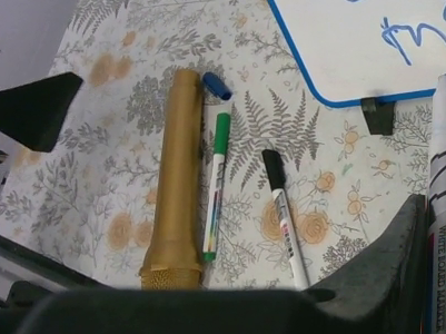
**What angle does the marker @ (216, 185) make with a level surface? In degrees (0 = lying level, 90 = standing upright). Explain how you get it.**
Ends: upper (224, 112); lower (208, 261)
Axis, lower to upper (right, down, forward): (0.08, -0.97, 0.22)
Up: (-0.74, -0.21, -0.64)
Result: 0°

